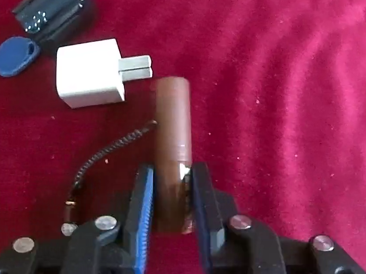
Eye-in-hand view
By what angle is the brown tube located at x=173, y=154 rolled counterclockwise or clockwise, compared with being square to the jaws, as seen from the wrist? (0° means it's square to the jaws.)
2 deg clockwise

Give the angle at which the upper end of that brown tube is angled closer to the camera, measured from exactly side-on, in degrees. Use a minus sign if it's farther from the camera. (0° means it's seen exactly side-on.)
-5

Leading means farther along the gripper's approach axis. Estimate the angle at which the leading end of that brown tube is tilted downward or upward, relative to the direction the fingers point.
59 deg upward

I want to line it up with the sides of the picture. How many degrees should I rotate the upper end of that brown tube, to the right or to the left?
turn it 2 deg to the left

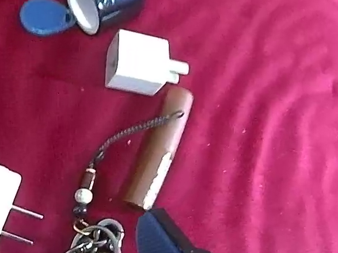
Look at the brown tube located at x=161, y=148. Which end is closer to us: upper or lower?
the lower end

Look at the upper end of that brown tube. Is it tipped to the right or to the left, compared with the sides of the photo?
to the right

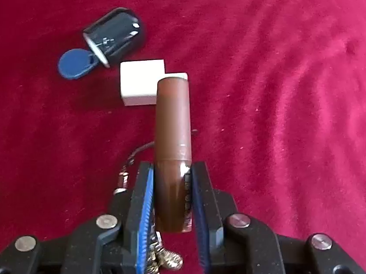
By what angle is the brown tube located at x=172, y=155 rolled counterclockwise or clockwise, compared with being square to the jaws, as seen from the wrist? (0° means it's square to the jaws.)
0 deg

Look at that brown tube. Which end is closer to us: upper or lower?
the lower end

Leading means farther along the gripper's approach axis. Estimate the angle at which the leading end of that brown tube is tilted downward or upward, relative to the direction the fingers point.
51 deg upward

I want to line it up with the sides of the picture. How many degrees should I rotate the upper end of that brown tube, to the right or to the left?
0 deg

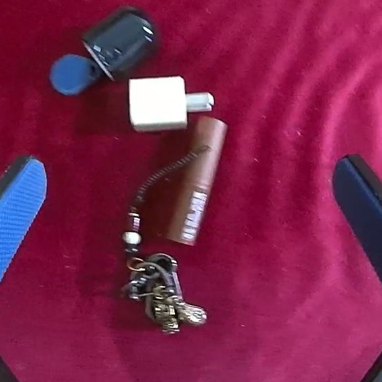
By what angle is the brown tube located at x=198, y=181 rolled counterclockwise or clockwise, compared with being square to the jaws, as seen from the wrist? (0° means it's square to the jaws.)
19 deg clockwise

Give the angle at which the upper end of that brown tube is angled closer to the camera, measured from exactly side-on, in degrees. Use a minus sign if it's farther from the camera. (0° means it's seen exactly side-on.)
-4

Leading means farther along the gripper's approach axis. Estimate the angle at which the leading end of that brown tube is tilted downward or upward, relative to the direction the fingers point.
51 deg upward

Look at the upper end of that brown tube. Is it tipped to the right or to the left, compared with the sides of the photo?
to the right

